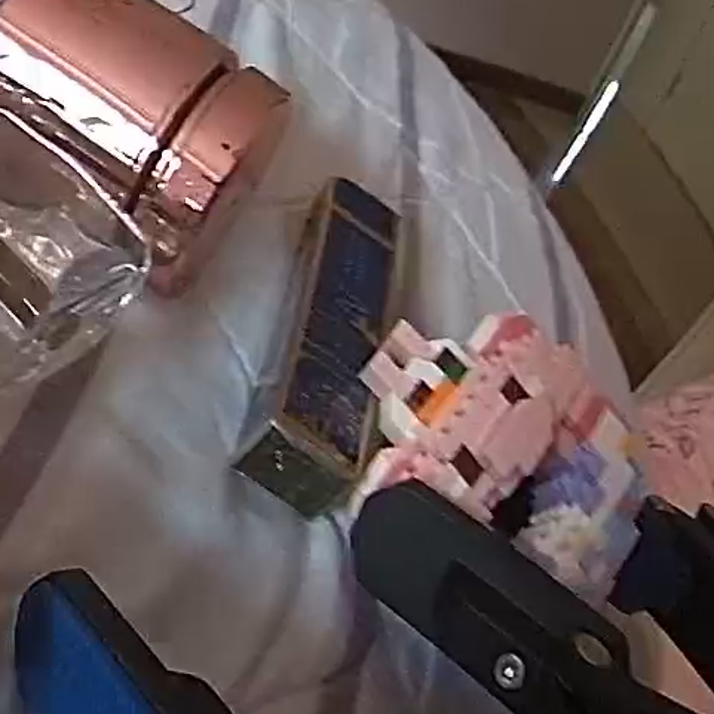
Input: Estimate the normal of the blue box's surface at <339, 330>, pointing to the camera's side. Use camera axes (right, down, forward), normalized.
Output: [0.60, -0.56, -0.57]
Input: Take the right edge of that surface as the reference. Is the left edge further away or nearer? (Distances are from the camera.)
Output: nearer
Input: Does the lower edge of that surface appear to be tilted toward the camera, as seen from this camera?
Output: yes
